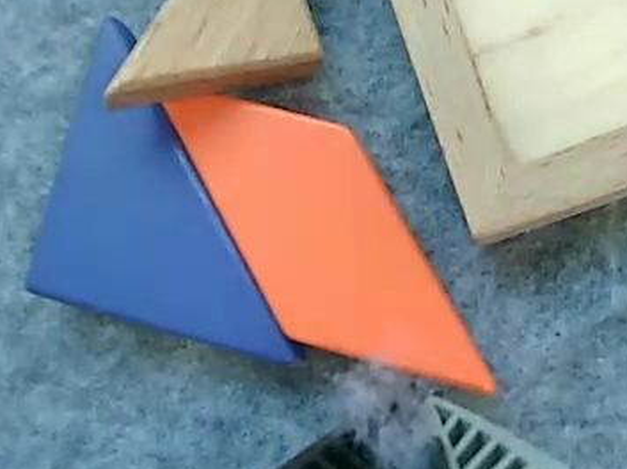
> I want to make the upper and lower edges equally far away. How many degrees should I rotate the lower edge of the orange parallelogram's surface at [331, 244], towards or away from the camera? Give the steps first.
Normal (right, down, forward): x=-0.27, y=-0.13, z=-0.96
Result: Turn it 7° away from the camera
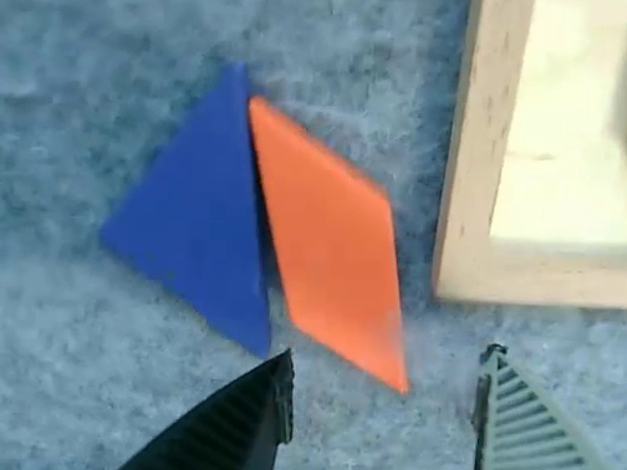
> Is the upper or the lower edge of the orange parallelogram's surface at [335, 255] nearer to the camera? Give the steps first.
Normal (right, down, forward): x=-0.03, y=0.37, z=-0.93
Result: The upper edge
